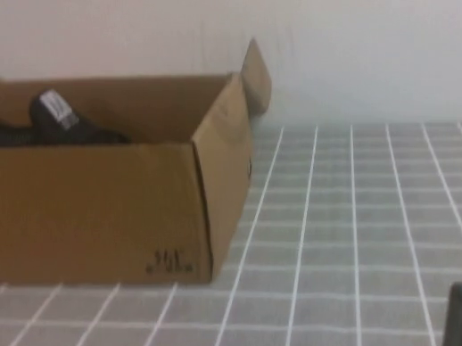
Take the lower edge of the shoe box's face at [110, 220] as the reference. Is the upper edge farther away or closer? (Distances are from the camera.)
Closer.

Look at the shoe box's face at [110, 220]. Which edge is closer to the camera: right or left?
Right.

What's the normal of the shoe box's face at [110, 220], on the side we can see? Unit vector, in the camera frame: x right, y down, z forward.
(-0.14, 0.46, -0.88)

